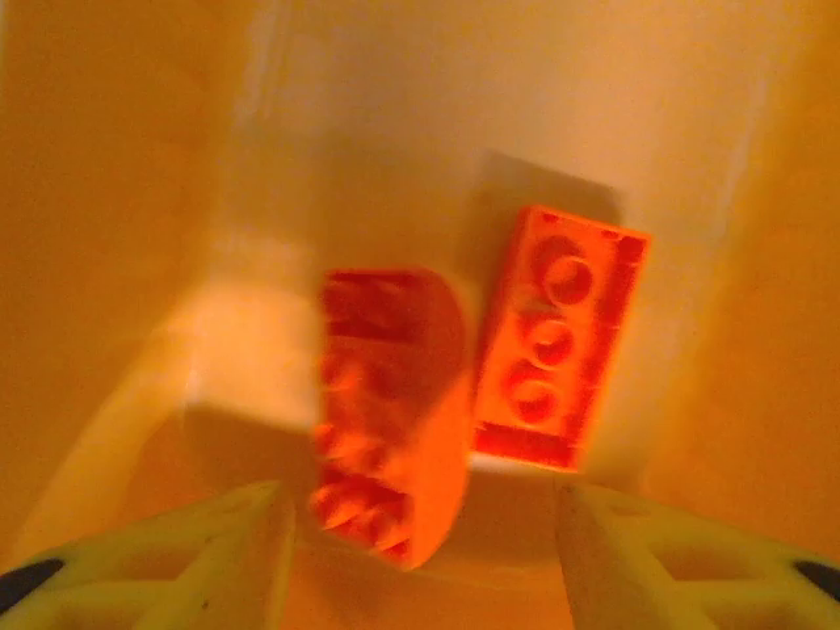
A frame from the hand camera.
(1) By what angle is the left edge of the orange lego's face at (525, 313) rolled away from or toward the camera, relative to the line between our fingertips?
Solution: 3 deg toward
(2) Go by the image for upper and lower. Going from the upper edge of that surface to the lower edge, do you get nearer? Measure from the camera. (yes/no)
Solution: no
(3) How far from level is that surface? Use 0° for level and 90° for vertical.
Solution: 1 deg
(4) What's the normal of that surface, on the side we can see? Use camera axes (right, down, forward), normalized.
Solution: (0.05, 0.17, -0.98)
